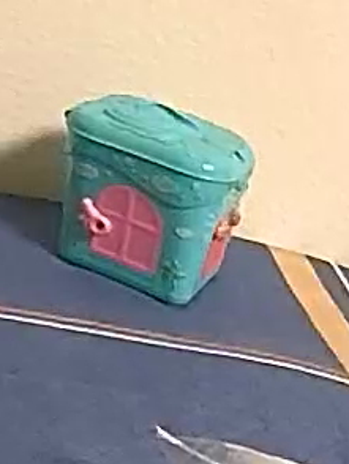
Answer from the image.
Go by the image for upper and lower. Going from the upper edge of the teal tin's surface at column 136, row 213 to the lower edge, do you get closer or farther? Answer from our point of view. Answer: Farther.
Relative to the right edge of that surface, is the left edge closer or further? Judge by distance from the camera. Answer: Further.
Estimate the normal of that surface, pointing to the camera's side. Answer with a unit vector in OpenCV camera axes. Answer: x=-0.35, y=0.32, z=-0.88
